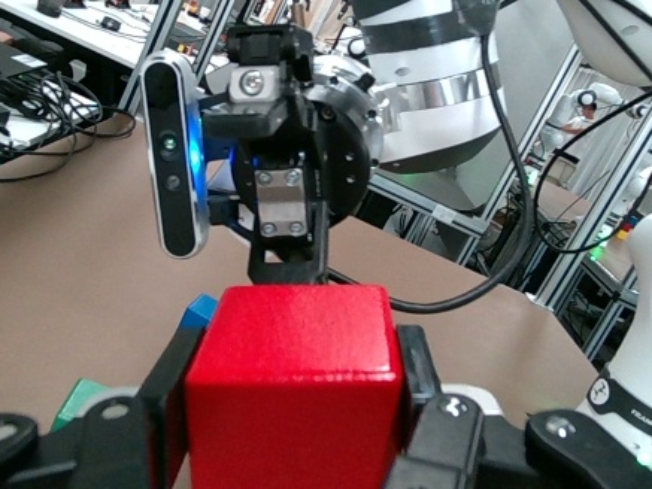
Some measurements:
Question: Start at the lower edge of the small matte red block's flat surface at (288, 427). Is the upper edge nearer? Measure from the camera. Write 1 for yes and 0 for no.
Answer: 1

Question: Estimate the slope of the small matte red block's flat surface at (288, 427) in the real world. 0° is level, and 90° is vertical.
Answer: 89°

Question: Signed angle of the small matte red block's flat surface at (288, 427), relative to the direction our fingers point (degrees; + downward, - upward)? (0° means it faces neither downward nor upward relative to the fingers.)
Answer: 7

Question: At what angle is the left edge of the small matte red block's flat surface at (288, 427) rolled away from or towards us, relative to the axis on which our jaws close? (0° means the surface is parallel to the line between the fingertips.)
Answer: away by 1°

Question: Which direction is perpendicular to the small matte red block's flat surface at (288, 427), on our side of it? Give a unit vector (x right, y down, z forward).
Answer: [-0.04, 0.39, -0.92]

